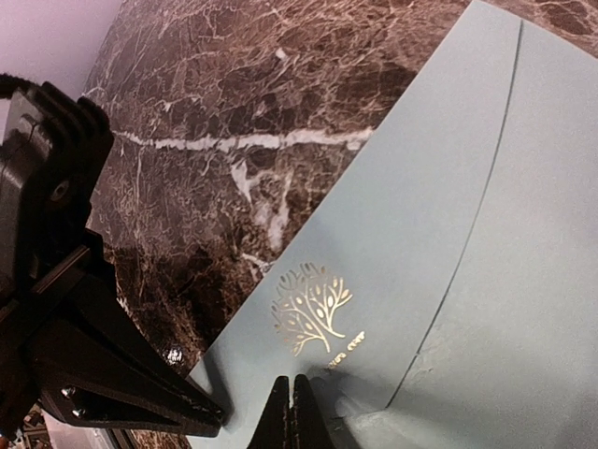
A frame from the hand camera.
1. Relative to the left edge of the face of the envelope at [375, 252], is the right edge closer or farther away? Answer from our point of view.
Closer.
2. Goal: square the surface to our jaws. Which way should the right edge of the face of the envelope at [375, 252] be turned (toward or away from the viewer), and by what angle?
Turn it 39 deg away from the viewer.
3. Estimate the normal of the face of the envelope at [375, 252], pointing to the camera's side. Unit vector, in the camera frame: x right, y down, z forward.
x=-0.61, y=-0.13, z=-0.78
